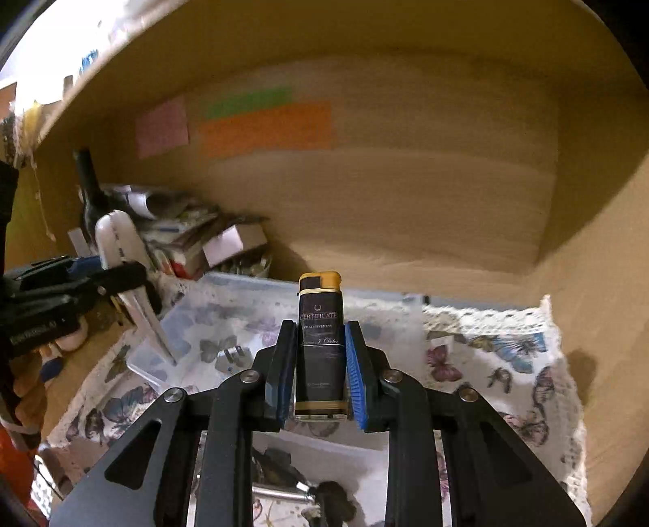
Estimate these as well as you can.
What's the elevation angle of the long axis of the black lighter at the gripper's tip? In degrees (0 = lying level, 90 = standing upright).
17°
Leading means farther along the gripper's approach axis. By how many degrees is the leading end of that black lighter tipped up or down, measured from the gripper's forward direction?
up by 37°
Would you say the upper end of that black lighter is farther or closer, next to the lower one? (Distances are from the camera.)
farther
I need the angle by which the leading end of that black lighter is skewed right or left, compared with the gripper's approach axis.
left by 1°
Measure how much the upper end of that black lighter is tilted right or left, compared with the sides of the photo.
left by 1°
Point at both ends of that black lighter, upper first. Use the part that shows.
319,271 and 323,420
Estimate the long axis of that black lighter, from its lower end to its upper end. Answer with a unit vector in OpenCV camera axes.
x=-0.03, y=-0.77, z=0.64
